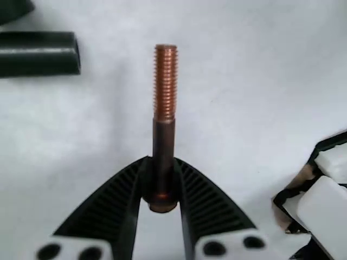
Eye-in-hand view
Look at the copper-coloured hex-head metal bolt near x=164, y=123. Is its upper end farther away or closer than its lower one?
closer
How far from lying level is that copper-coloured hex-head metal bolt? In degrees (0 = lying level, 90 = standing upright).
7 degrees
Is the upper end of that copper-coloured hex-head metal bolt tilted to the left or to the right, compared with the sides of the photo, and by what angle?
right by 2 degrees
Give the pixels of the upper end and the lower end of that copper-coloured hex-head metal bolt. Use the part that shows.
x=167, y=44 and x=162, y=201
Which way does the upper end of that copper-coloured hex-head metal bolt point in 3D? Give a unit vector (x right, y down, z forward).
x=0.05, y=-0.91, z=-0.42
